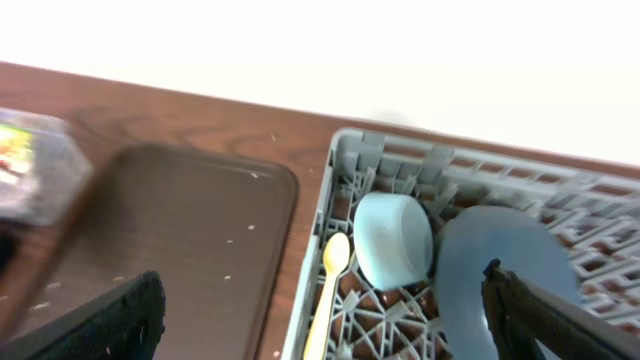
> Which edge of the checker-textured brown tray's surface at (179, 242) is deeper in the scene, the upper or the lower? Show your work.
Normal (right, down, forward): [0.04, -0.53, -0.84]
Result: The upper edge.
